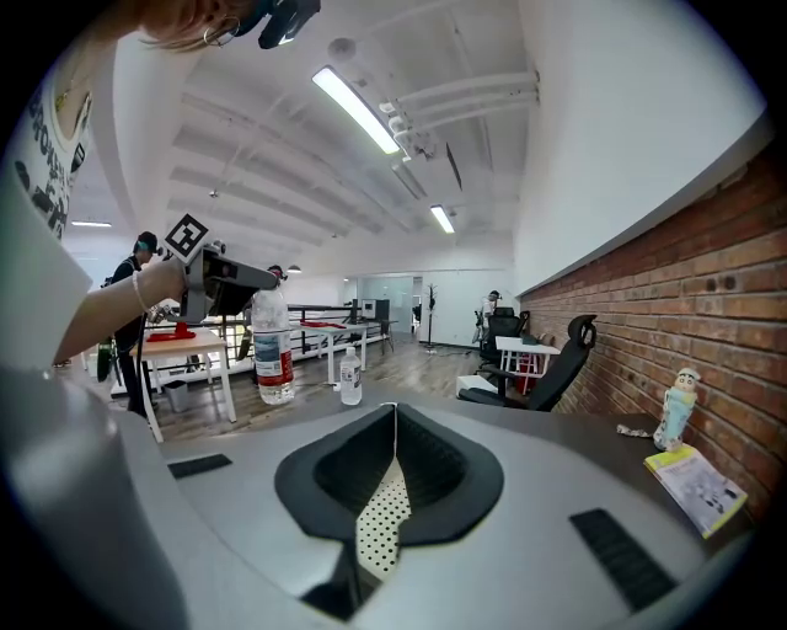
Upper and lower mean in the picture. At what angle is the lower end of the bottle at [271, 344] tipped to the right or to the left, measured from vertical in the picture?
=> Right by 4°
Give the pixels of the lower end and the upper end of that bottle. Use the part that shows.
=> [278, 404] and [270, 285]
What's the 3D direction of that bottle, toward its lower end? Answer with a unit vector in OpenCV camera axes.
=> (0.08, 0.99, -0.08)
